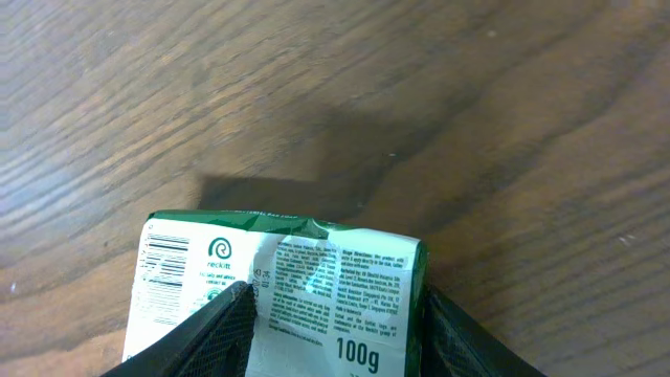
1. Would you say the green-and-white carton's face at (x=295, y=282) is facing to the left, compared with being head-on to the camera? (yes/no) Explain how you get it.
Normal (right, down, forward): (-0.32, -0.10, -0.94)
Result: yes
